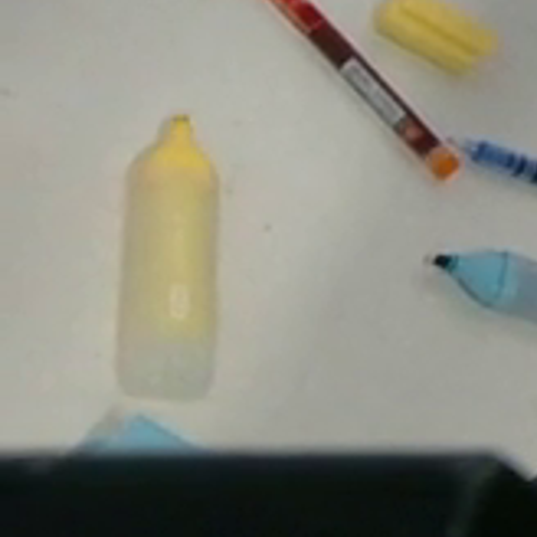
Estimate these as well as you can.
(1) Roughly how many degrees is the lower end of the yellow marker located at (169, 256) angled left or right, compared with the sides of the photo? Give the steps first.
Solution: Ends: lower (167, 400); upper (170, 116)
Result: Left by 1 degree.
